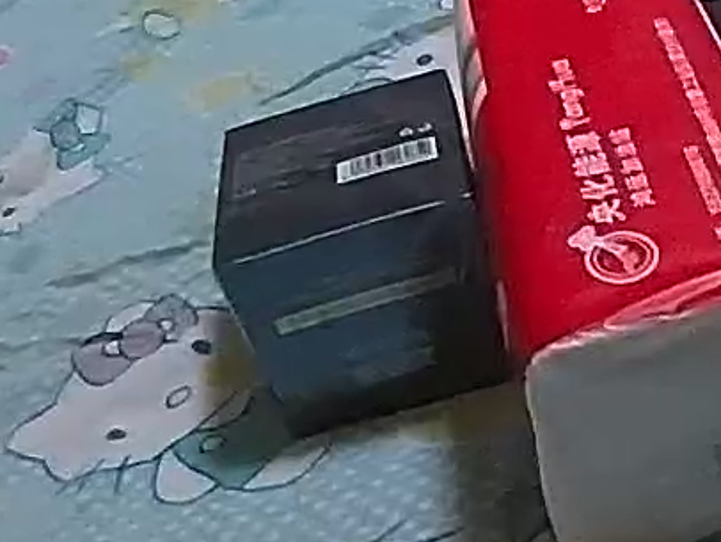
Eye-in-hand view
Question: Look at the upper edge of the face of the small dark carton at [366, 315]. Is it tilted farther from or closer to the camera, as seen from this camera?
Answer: Closer

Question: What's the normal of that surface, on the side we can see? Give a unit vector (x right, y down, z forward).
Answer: (0.02, 0.54, -0.84)

